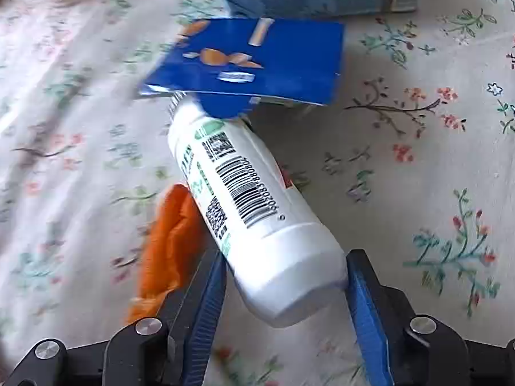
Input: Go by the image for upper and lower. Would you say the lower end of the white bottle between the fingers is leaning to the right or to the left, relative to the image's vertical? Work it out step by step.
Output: Ends: lower (317, 311); upper (181, 100)
Result: to the right
